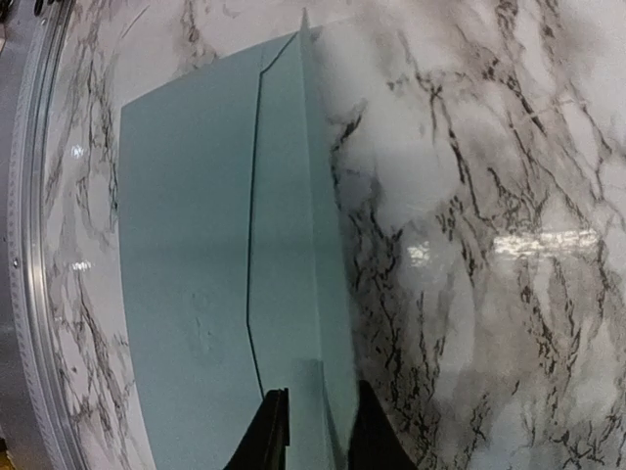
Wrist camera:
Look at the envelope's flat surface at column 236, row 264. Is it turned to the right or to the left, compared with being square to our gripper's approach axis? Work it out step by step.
Normal (right, down, forward): [-0.40, 0.00, -0.92]
Fingers: [-0.03, -0.44, 0.90]
Result: to the left
